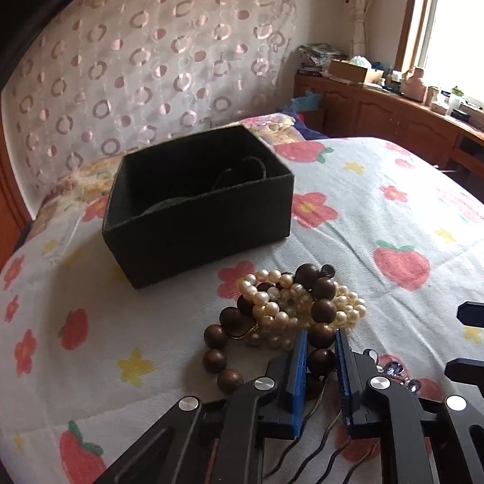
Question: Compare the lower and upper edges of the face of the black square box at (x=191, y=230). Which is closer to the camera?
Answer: the upper edge

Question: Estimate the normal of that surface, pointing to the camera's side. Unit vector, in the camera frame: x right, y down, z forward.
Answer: (0.31, 0.63, -0.71)

